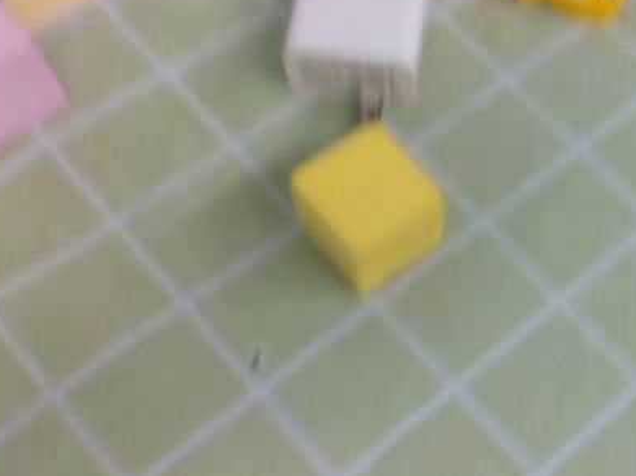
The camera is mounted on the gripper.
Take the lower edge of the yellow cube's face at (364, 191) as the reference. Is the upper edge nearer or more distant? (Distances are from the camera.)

More distant

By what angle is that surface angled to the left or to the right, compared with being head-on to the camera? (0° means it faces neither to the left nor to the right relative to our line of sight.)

To the left by 2°

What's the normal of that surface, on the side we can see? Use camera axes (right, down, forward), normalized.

x=-0.07, y=-0.40, z=-0.92

